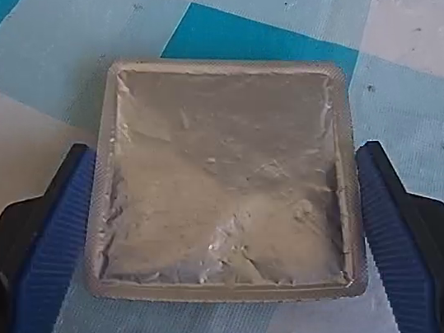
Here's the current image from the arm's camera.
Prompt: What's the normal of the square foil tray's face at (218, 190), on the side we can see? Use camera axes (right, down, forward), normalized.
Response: x=-0.03, y=-0.32, z=-0.95

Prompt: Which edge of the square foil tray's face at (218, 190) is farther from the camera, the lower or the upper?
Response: the upper edge

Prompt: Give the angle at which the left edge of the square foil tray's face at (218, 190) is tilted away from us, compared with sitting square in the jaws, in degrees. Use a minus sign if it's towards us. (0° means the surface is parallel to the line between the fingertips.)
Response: 1

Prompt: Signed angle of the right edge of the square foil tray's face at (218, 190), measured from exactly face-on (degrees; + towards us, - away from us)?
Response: 2

